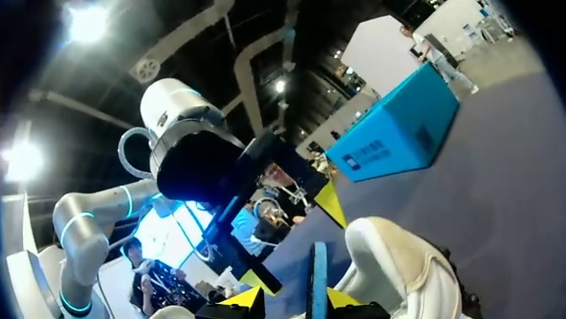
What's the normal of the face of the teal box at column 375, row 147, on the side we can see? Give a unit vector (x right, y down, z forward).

[-0.69, 0.69, -0.21]

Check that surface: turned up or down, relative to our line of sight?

Down.

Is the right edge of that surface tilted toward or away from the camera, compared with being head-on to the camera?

Toward.

